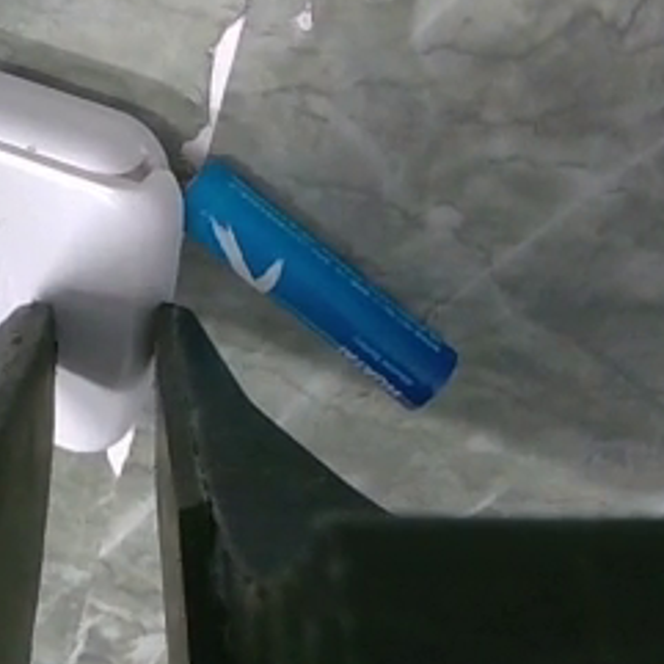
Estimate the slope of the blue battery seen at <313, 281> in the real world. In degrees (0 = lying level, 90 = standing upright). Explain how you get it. Ends: right <442, 385>; left <190, 182>
Axis, left to right (right, down, forward): [0.77, 0.62, 0.16]
Up: [-0.21, 0.58, -0.79]
Result: 4 deg
